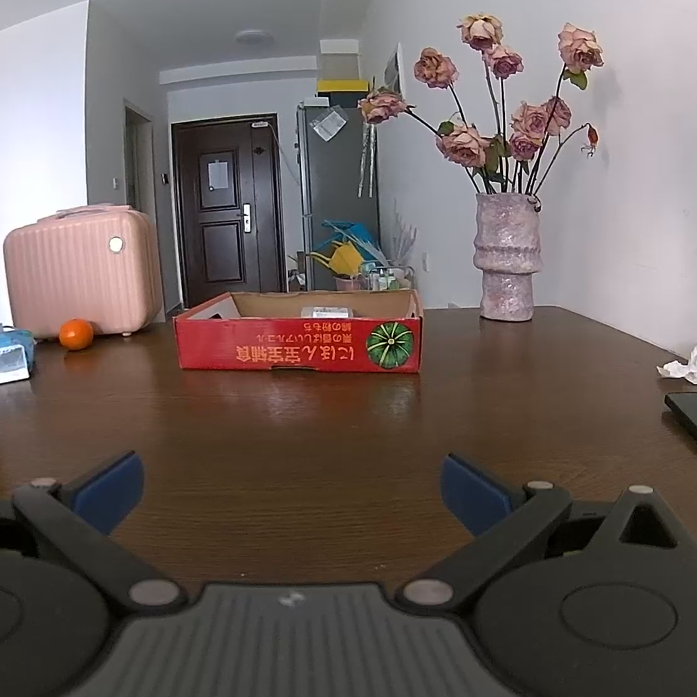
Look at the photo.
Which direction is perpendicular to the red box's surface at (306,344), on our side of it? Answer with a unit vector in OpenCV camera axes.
[-0.09, 0.30, -0.95]
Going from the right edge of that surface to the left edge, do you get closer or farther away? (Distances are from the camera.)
farther away
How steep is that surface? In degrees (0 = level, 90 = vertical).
89°
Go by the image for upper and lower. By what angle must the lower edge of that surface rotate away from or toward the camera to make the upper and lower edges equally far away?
turn it toward the camera by 17°
